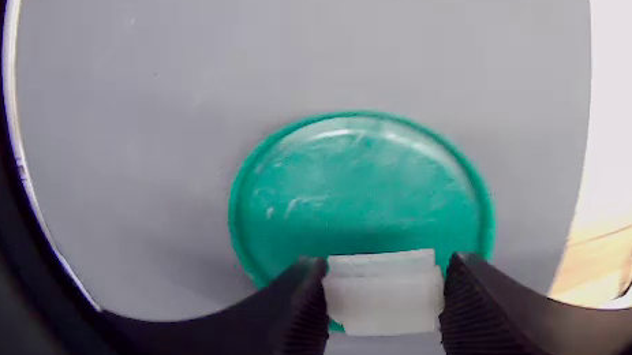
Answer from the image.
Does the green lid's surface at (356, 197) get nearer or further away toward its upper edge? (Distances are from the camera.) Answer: nearer
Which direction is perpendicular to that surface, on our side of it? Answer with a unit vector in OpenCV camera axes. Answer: (-0.13, 0.24, -0.96)
